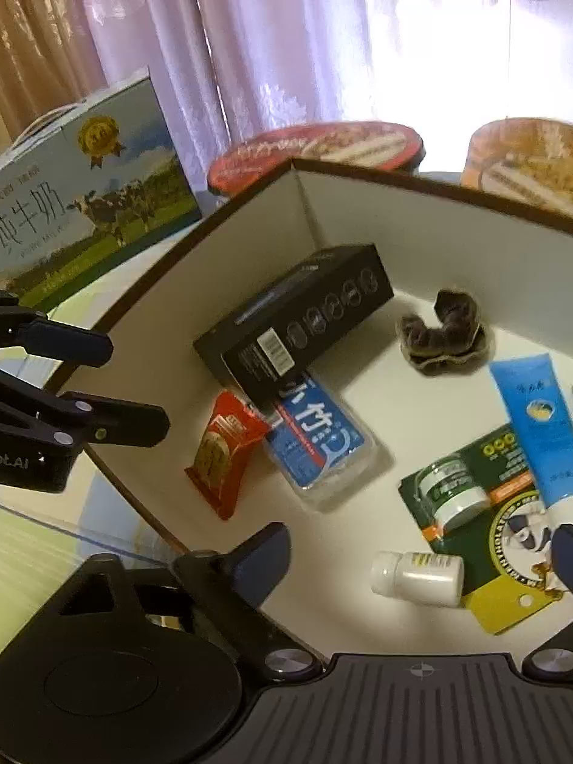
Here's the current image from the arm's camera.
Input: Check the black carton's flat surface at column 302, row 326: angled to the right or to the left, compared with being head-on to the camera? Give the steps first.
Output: Normal (right, down, forward): x=0.40, y=0.14, z=-0.91
Result: to the right
